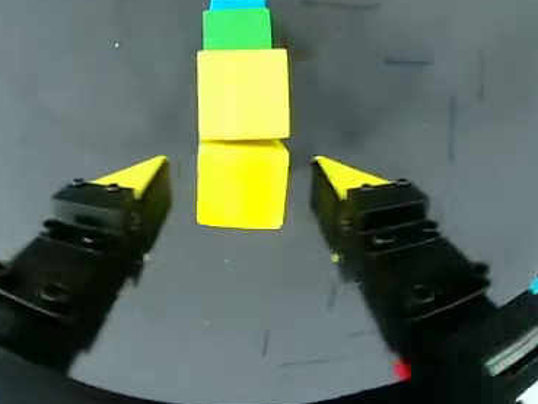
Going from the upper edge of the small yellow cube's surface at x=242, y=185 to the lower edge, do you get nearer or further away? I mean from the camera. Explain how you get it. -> Normal (right, down, forward): (0.07, 0.38, -0.92)
Result: Further away
